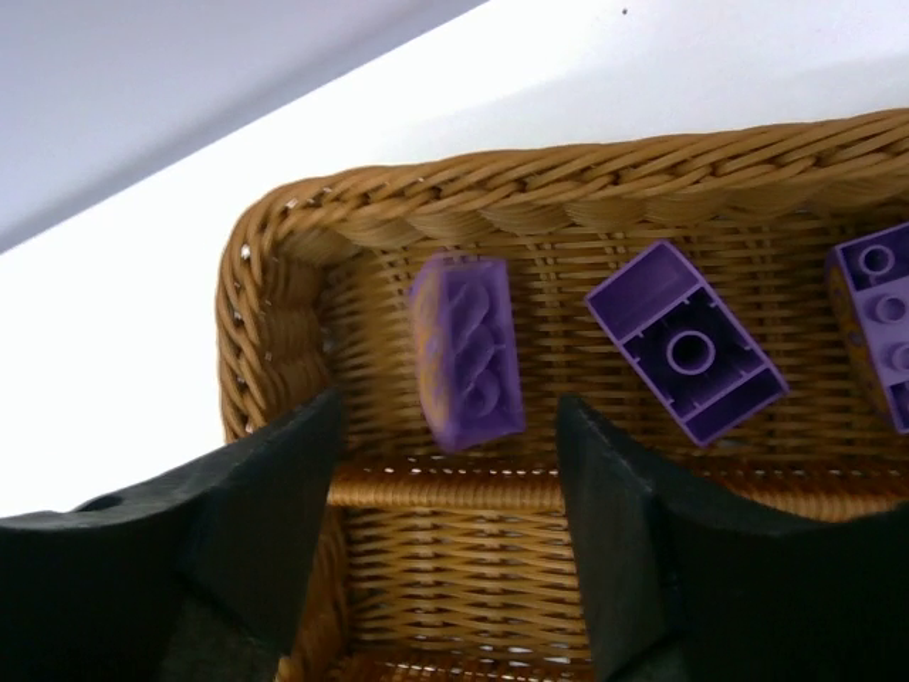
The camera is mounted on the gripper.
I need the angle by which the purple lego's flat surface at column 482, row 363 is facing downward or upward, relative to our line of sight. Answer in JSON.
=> {"direction": "up", "degrees": 7}
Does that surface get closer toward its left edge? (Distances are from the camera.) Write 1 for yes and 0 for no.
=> 1
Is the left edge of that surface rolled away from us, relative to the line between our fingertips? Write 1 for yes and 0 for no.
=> 0
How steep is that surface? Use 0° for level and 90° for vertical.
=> 25°.
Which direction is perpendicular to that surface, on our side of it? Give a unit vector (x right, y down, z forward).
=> (0.15, -0.16, -0.98)
